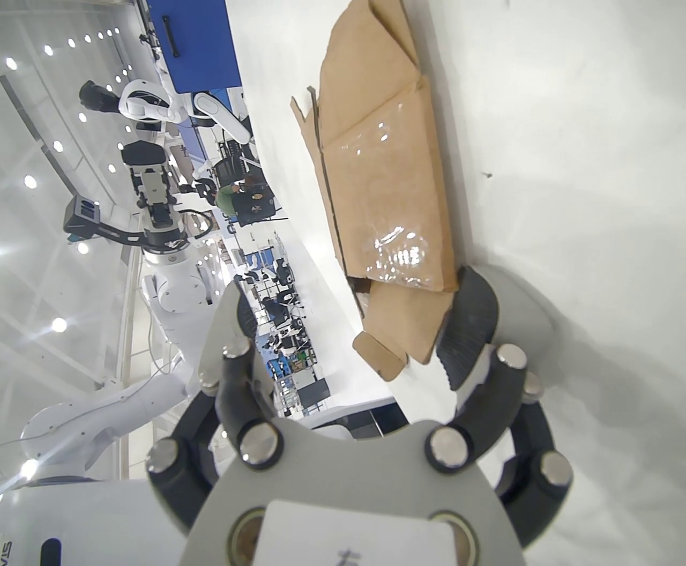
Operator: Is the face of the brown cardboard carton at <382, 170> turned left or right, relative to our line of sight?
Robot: left
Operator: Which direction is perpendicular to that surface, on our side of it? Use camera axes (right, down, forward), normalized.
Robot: x=-0.82, y=0.30, z=-0.48
